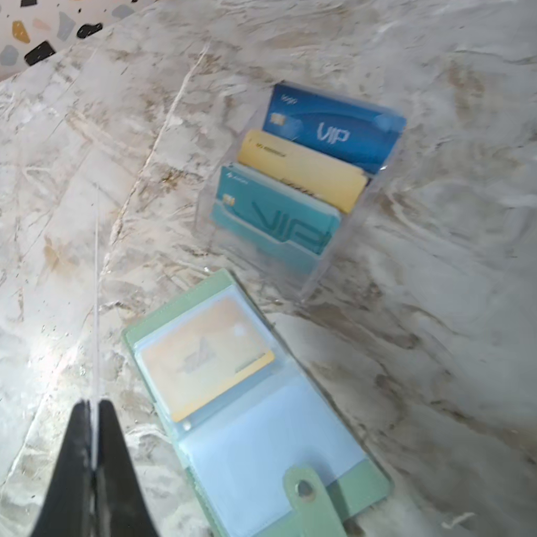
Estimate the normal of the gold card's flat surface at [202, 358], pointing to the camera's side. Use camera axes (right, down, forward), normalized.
[0.04, -0.44, -0.90]
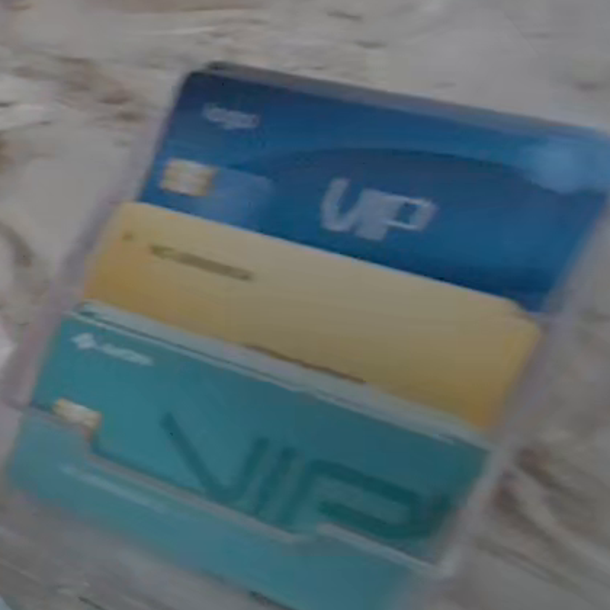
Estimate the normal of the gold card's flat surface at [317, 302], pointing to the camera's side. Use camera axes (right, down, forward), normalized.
[0.18, -0.50, -0.85]
